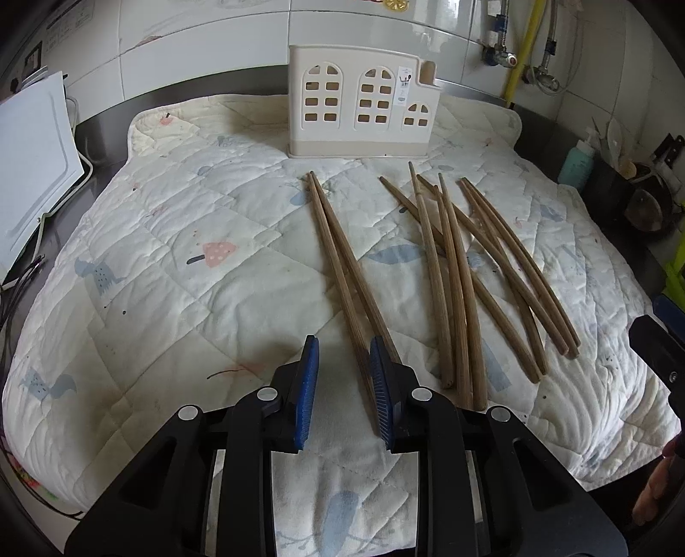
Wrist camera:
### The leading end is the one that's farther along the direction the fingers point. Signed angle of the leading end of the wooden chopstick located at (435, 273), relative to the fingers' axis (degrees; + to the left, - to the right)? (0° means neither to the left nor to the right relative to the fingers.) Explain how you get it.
Ends: upper (410, 161); lower (448, 387)
Axis, lower to upper (right, down, forward): [0.10, -0.76, 0.64]
Fingers: [0.00, -0.27, 0.96]
Result: -7

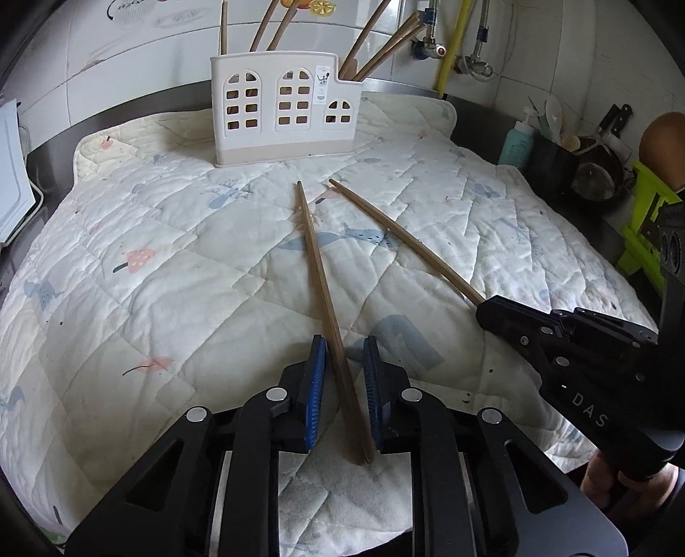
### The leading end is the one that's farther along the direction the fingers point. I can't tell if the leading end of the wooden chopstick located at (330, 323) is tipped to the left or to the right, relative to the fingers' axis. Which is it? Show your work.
Ends: upper (299, 180); lower (366, 464)
Axis, lower to upper (right, down, forward): [-0.22, -0.70, 0.68]
Fingers: [0.00, -0.27, 0.96]
Result: to the left

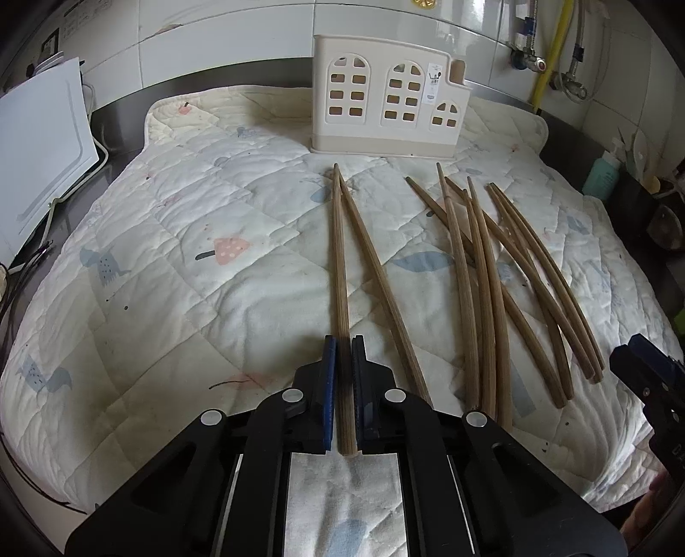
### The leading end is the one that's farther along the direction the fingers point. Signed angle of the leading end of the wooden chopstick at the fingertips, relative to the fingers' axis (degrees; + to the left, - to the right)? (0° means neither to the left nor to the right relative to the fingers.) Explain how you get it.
Ends: upper (335, 163); lower (348, 455)
Axis, lower to upper (right, down, forward): [-0.04, -0.75, 0.65]
Fingers: [0.00, -0.27, 0.96]
Result: 3

